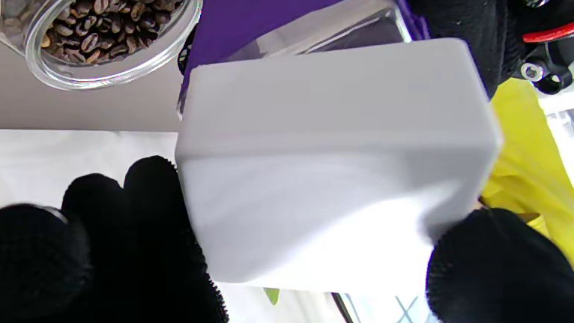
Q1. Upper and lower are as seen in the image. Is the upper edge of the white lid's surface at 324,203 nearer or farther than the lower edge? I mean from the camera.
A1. Nearer

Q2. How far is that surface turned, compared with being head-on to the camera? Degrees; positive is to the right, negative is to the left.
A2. 6

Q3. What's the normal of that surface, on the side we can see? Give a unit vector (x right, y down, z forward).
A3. [0.04, 0.57, -0.82]

